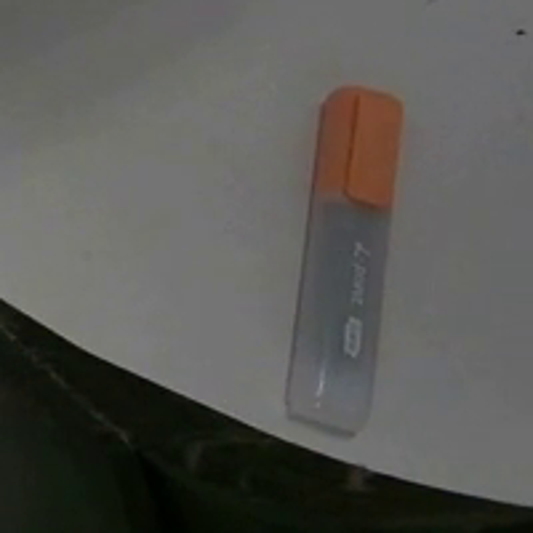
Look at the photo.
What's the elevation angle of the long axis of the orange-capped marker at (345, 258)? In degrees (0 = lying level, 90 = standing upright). 4 deg.
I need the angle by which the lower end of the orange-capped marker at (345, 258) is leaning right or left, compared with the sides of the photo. Left by 7 deg.
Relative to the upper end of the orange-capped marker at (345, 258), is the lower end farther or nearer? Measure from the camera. Nearer.
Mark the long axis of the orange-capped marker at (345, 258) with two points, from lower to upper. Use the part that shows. (323, 428) and (366, 89)
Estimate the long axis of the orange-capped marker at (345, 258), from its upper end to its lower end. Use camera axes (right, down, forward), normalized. (-0.14, 0.95, -0.27)
